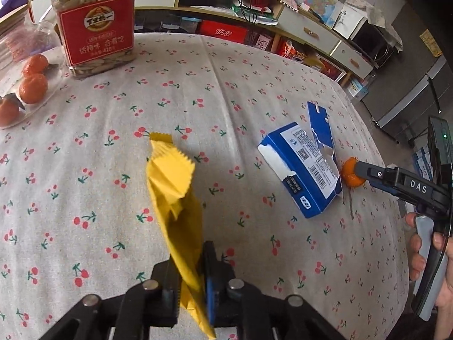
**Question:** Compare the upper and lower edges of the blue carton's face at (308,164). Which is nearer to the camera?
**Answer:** the lower edge

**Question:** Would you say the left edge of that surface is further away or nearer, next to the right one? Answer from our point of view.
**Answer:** nearer

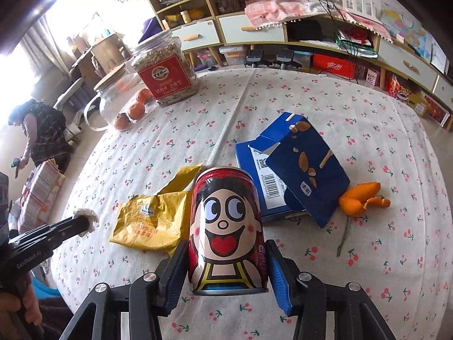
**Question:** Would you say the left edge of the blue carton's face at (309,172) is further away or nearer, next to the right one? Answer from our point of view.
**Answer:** nearer

